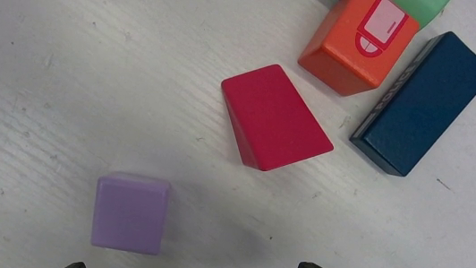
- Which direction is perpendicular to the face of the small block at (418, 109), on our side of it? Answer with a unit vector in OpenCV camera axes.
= [0.13, -0.03, -0.99]
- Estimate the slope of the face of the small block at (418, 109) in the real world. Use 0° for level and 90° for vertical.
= 2°.
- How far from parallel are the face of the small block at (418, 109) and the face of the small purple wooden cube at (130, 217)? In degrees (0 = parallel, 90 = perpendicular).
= 3°.
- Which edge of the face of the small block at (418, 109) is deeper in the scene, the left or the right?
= The right edge.
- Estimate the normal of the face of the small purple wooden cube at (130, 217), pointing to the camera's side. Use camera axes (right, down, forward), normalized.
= [0.16, -0.07, -0.98]
